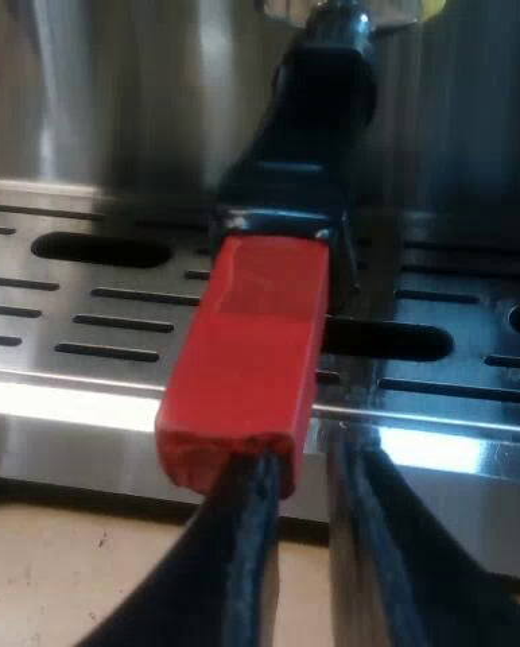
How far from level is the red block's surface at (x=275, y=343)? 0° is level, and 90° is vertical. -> 3°.
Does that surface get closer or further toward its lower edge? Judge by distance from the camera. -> Closer.
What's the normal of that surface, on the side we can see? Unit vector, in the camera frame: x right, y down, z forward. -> (-0.01, -0.76, -0.65)
